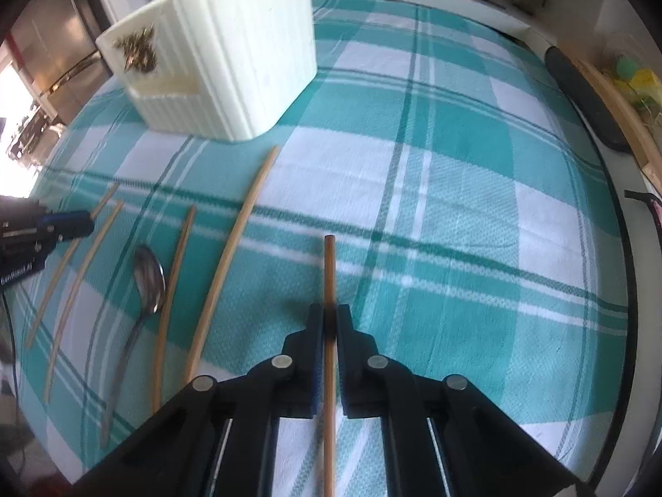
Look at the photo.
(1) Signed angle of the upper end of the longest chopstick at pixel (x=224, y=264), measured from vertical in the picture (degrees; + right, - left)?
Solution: 20
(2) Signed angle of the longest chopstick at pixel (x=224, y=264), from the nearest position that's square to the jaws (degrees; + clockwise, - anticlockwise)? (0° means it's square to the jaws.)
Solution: 18
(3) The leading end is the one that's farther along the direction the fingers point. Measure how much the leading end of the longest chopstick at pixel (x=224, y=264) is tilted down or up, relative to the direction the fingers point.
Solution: 54° up
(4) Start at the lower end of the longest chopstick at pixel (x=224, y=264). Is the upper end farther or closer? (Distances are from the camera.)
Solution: Farther
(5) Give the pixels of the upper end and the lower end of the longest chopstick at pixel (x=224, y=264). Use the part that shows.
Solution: (x=276, y=146) and (x=187, y=387)
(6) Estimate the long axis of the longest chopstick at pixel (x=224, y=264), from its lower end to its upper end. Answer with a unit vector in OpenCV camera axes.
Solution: (0.26, -0.91, 0.33)
